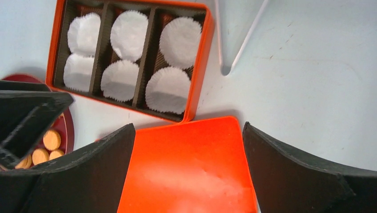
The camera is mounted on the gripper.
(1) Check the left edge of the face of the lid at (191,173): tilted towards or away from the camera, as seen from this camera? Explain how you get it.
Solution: Normal (right, down, forward): (-0.29, 0.03, -0.96)
Result: Away
